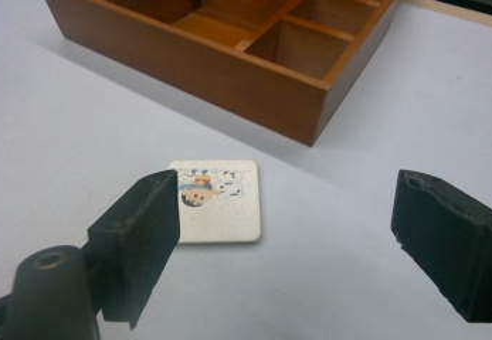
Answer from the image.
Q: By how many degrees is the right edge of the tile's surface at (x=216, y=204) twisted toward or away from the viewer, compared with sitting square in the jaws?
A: 2 deg away from the viewer.
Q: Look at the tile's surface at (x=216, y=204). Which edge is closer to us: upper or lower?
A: The lower edge.
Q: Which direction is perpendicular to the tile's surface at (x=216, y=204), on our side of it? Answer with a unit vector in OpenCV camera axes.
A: x=0.01, y=-0.60, z=-0.80
